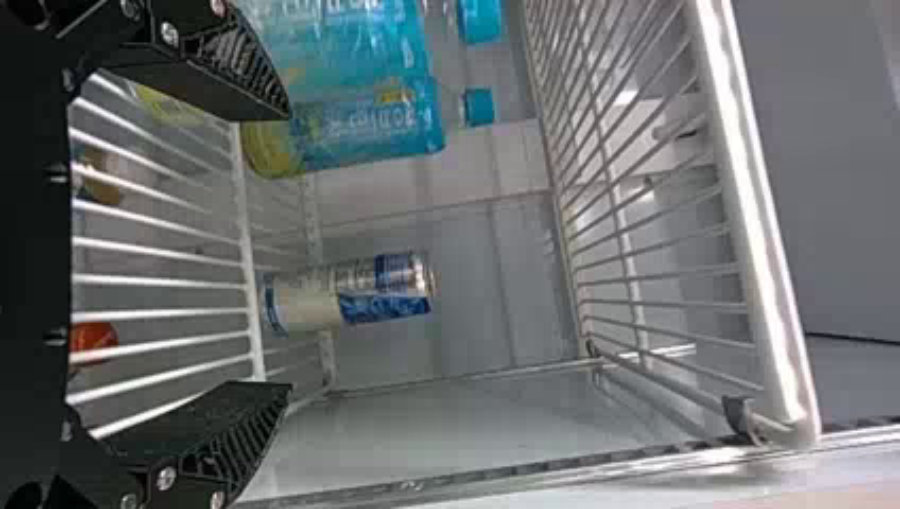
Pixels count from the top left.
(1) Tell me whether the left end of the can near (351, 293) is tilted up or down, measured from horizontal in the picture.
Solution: down
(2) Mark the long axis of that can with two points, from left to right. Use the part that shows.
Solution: (261, 309) and (434, 278)
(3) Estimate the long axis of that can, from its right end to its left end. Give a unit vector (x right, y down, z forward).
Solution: (-0.98, 0.18, 0.02)
